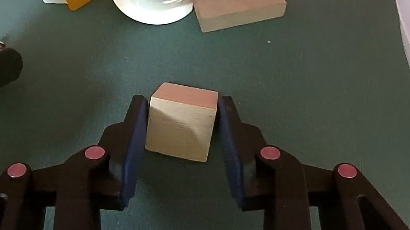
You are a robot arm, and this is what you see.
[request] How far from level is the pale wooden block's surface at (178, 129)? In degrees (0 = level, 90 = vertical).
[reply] 50 deg.
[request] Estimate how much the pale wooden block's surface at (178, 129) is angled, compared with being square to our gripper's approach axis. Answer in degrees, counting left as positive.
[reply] 9
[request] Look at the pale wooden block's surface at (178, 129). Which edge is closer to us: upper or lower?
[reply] The upper edge.
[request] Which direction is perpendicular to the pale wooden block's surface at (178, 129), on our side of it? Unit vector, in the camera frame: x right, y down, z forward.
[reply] [-0.06, 0.45, -0.89]
